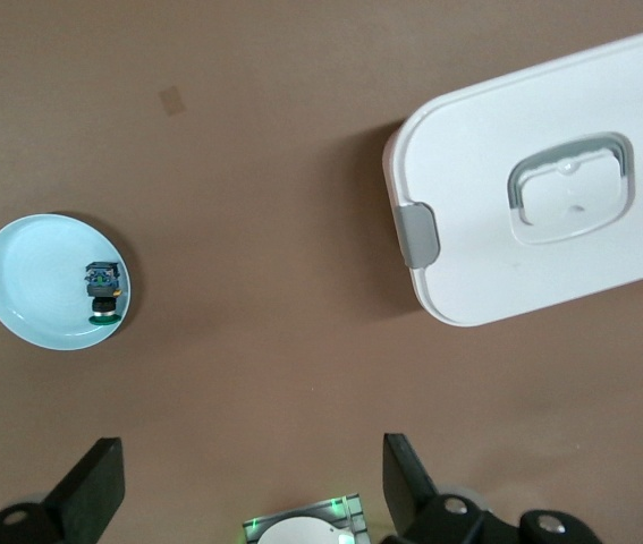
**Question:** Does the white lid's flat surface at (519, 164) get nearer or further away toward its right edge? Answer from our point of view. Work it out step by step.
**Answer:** Normal (right, down, forward): (0.11, 0.28, -0.95)
Result: Further away.

